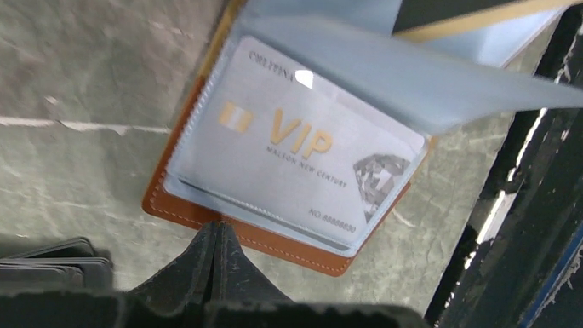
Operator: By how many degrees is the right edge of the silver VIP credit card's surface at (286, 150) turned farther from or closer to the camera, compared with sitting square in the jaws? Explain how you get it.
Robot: Normal (right, down, forward): x=0.24, y=0.39, z=-0.89
Line between the fingertips: x=0.99, y=0.02, z=0.15
Result: farther by 6 deg
